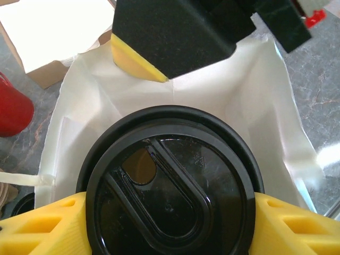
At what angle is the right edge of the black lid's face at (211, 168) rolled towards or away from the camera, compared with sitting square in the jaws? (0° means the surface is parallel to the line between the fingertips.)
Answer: 1° away from the camera
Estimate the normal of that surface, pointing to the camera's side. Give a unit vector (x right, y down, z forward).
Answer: x=0.00, y=-0.09, z=-1.00
